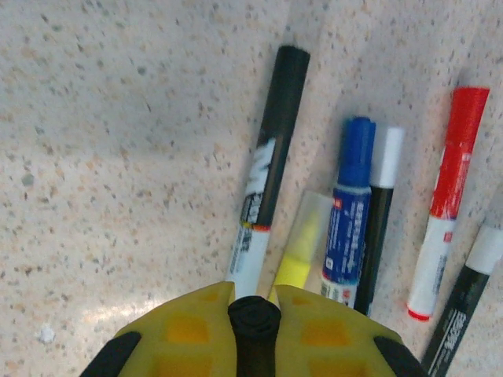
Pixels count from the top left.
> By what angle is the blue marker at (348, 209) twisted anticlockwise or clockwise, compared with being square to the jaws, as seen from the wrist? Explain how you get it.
Ends: upper (359, 117); lower (337, 303)
Axis, lower to upper (right, down, forward): [0.06, -0.98, -0.16]
Fingers: [0.02, -0.46, 0.89]
Result: Clockwise by 4°.
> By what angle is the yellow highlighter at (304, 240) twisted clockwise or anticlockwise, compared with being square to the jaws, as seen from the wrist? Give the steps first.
Ends: upper (322, 192); lower (285, 290)
Axis, lower to upper (right, down, forward): [0.32, -0.94, -0.13]
Fingers: [0.02, -0.46, 0.89]
Result: Clockwise by 20°.
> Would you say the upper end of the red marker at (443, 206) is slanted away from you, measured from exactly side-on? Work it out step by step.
Ends: upper (472, 86); lower (416, 319)
Axis, lower to upper (right, down, forward): [0.10, -0.97, -0.21]
Result: No.
